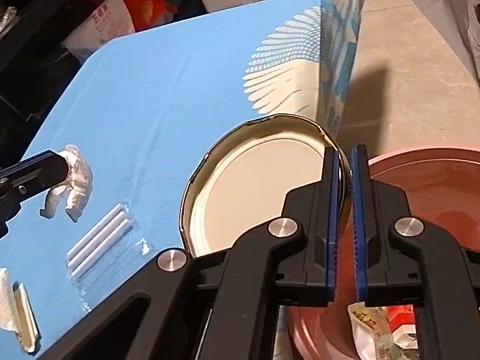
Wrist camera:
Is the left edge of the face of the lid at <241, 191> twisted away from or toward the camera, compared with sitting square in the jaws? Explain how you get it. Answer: Normal (right, down, forward): (-0.49, -0.44, -0.75)
Line between the fingertips: (0.96, 0.05, -0.28)
Result: away from the camera
